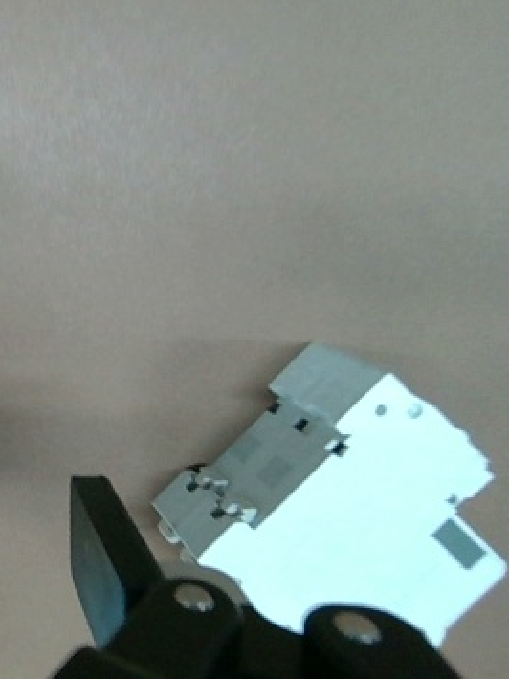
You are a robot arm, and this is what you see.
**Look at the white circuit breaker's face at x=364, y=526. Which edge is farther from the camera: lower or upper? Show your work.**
Normal (right, down, forward): (0.44, 0.22, -0.87)
Result: the lower edge

